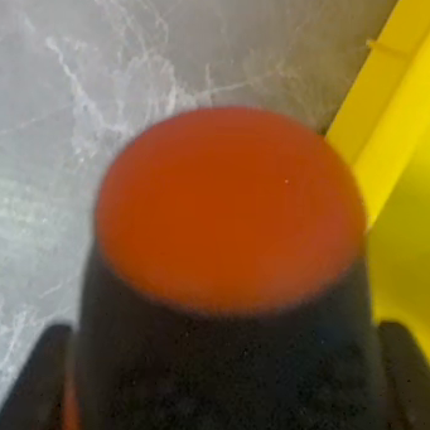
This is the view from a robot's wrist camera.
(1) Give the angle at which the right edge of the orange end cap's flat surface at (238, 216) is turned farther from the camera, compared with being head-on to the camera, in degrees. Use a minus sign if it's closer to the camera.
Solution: 2
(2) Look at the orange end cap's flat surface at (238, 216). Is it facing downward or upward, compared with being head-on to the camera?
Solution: Upward
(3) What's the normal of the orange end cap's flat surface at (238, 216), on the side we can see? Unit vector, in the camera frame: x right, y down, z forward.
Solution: [0.01, -0.55, -0.84]
